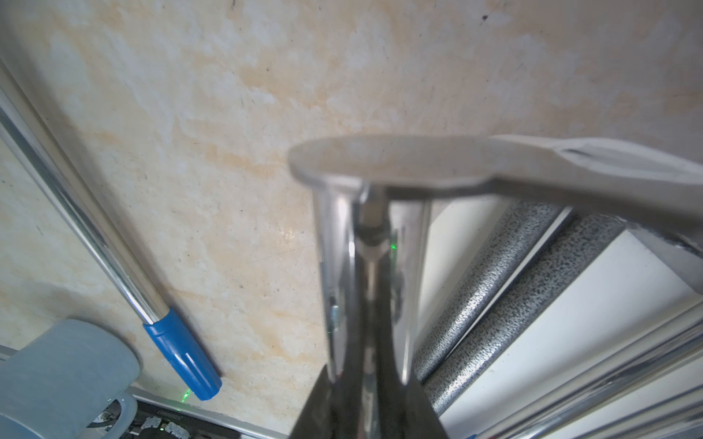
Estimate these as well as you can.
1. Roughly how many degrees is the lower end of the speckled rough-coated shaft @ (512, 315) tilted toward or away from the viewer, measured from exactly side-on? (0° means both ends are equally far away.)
24° away from the viewer.
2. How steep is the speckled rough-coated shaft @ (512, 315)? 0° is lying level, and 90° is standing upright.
3°.
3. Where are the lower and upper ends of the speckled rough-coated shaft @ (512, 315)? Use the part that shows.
(429, 403) and (607, 214)
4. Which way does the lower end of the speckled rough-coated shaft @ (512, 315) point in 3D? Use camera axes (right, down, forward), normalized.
[-0.40, 0.82, 0.41]
